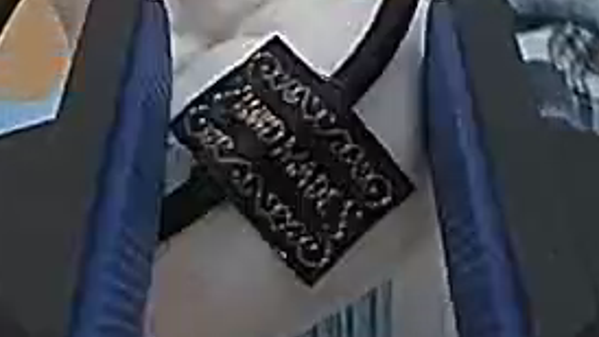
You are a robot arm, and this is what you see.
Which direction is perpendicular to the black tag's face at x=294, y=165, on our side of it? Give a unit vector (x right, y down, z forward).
[0.11, -0.02, -0.99]

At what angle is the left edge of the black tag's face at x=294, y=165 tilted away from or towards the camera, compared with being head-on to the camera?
Towards by 6°

